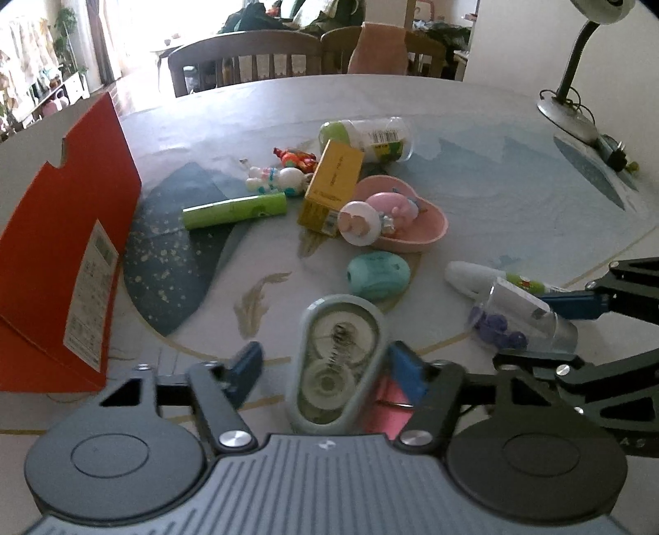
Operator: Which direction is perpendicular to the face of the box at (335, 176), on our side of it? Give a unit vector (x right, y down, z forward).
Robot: (0.32, -0.43, -0.85)
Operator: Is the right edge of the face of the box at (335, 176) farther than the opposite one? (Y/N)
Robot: Y
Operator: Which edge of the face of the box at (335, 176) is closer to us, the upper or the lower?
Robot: the lower edge
